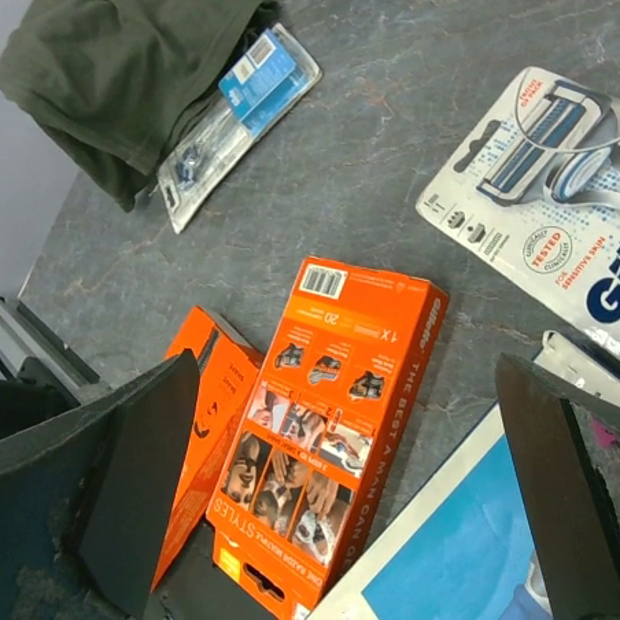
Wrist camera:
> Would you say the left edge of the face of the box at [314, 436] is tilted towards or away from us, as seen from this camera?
away
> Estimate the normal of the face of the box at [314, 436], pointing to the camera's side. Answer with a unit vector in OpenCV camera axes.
[-0.64, -0.30, -0.71]
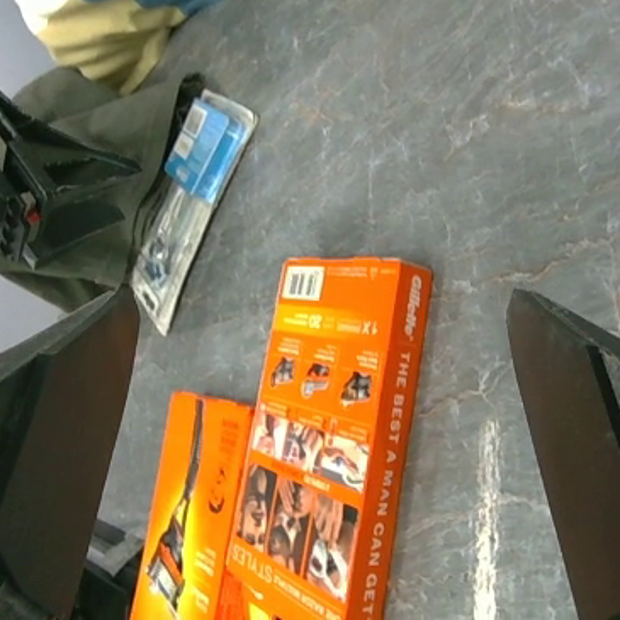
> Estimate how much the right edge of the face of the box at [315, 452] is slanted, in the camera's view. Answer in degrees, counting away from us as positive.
-51
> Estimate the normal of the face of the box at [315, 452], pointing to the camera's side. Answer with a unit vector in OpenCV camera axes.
[-0.78, -0.18, -0.60]
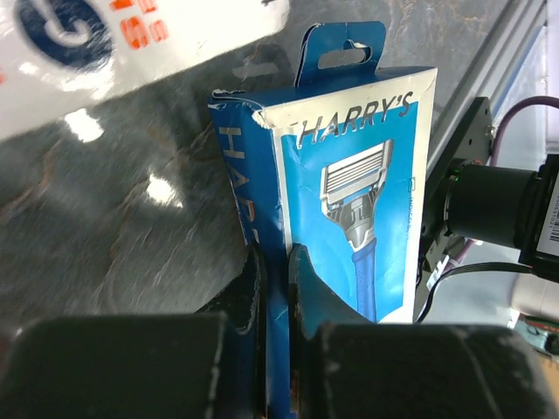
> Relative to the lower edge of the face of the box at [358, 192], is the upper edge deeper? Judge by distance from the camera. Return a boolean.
false
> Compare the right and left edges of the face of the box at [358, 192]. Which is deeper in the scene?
right
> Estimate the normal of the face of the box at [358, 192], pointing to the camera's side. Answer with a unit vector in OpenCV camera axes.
[0.61, 0.30, -0.73]
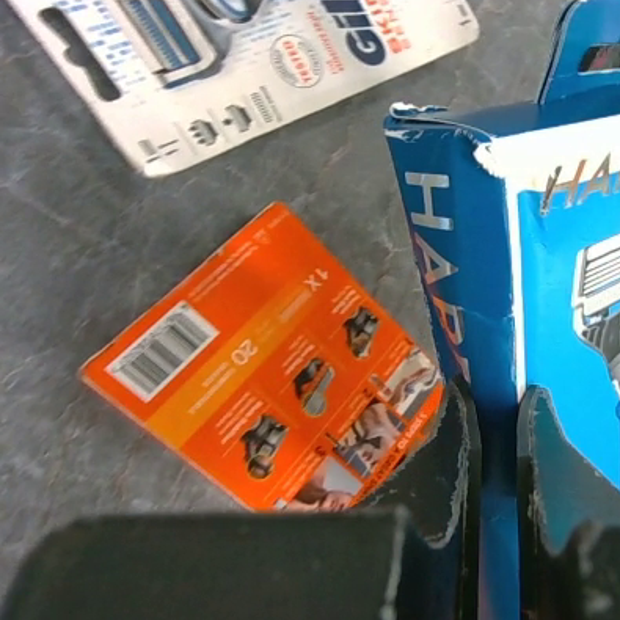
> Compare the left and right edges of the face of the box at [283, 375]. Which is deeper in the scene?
right
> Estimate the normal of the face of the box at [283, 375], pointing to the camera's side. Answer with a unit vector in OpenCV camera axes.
[0.35, -0.14, -0.93]
